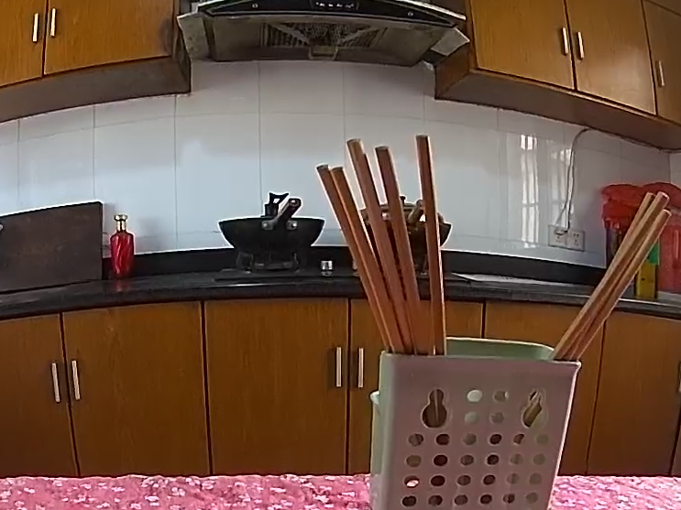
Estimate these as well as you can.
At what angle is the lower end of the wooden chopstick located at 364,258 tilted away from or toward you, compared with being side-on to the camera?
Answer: away by 19°
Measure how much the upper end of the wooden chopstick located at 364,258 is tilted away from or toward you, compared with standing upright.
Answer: toward by 20°
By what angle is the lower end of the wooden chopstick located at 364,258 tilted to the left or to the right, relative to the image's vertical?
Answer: right by 21°
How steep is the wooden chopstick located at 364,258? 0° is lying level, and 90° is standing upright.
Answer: 62°
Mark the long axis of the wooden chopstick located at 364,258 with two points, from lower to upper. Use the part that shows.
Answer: 398,354 and 326,163
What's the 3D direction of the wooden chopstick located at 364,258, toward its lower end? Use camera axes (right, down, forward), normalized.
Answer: [0.34, 0.89, 0.30]
